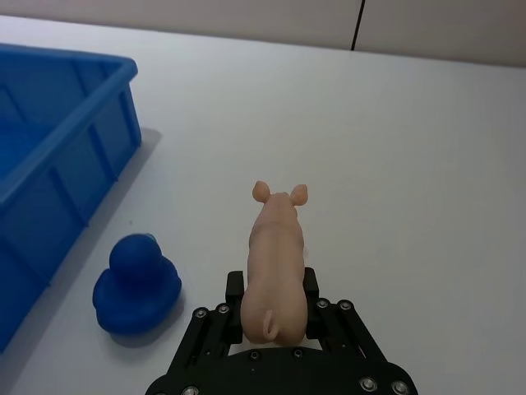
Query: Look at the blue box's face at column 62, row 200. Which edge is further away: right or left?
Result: Right.
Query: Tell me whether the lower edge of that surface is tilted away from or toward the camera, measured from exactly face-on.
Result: Away.
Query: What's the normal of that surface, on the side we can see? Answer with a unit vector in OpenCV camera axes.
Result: x=0.99, y=0.16, z=-0.01
